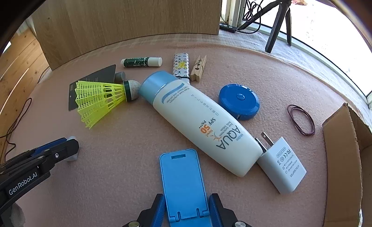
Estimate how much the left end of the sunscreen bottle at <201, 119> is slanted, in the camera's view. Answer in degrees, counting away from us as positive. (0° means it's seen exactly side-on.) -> 21
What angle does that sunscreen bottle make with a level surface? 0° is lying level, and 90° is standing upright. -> 5°.
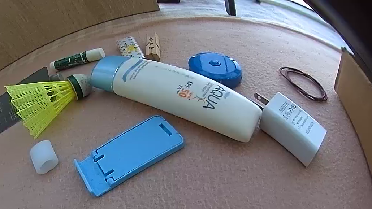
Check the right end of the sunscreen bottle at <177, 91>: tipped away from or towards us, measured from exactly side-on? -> Towards.
